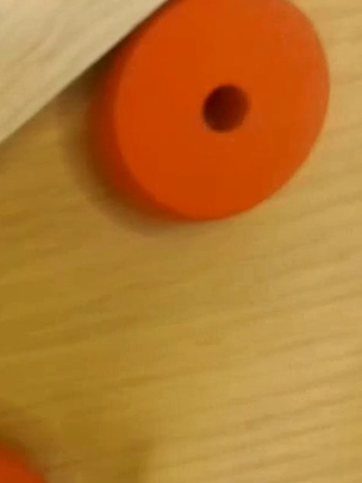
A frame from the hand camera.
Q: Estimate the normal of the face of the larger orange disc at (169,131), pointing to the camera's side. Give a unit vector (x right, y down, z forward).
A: (0.41, 0.16, -0.90)
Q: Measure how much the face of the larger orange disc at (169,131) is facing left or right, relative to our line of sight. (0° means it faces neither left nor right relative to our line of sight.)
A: right by 23°
